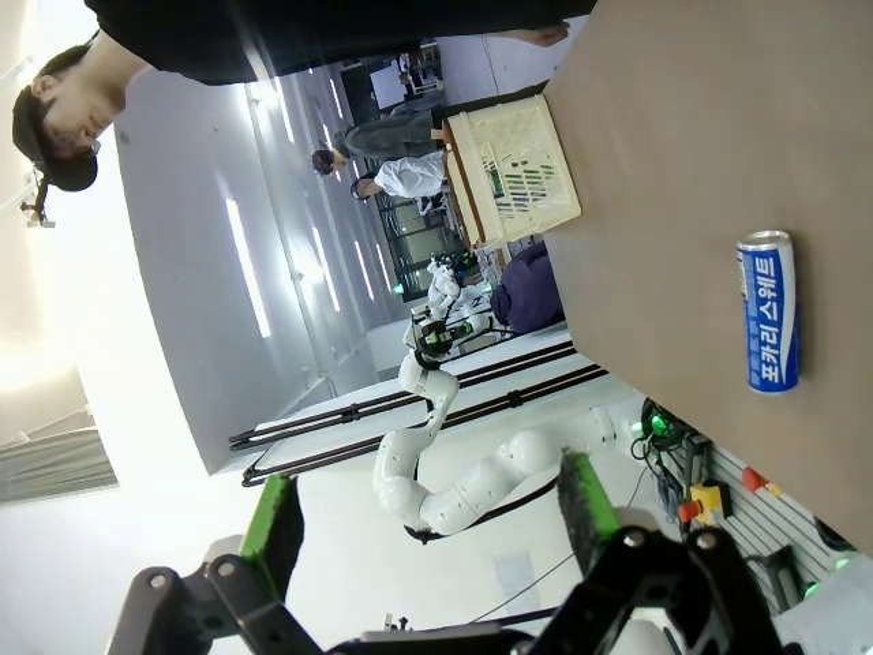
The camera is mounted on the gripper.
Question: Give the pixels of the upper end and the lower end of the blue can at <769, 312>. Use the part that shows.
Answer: <760, 231> and <773, 393>

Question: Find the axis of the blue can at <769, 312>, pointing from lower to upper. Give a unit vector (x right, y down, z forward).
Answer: [-0.29, -0.93, -0.24]

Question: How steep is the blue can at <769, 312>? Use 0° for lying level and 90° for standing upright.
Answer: 1°

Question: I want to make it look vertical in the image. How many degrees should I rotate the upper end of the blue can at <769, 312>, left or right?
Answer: Turn it right by 5°

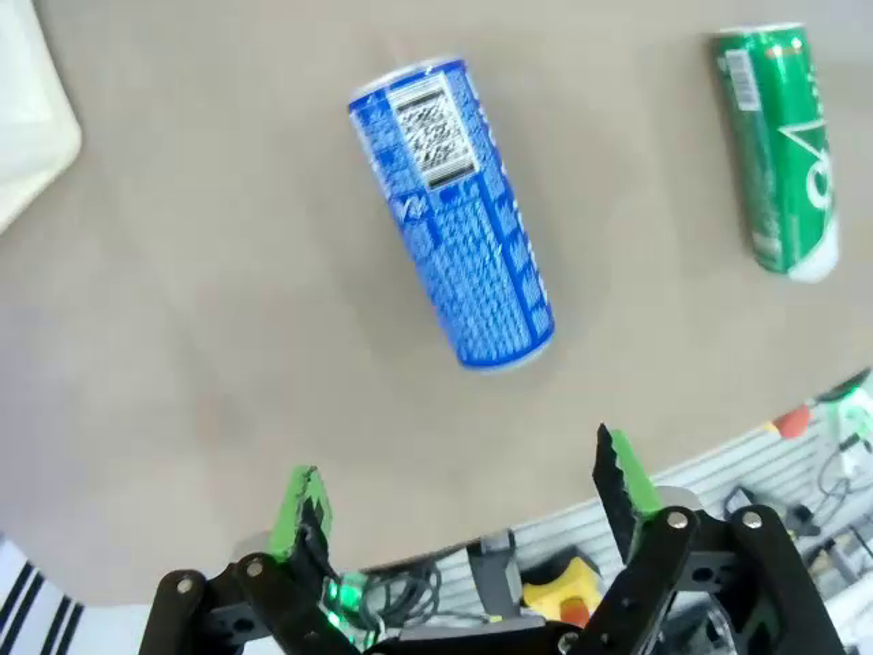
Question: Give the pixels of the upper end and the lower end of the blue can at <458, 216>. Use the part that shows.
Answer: <402, 69> and <511, 365>

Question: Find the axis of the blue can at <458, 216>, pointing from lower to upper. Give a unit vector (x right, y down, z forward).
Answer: [-0.35, -0.84, -0.41]

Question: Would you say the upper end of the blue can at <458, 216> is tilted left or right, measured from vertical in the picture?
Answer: Left

